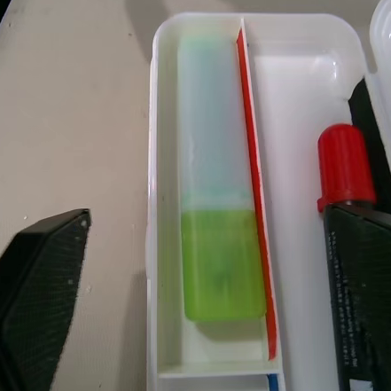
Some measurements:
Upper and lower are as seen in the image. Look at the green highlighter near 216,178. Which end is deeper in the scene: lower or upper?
upper
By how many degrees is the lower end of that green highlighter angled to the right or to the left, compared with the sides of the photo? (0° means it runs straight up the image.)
4° right
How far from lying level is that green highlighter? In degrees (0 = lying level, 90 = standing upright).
3°
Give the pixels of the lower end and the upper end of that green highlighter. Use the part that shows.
226,320 and 206,33
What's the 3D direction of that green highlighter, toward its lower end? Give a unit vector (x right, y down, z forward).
x=0.04, y=0.94, z=-0.33
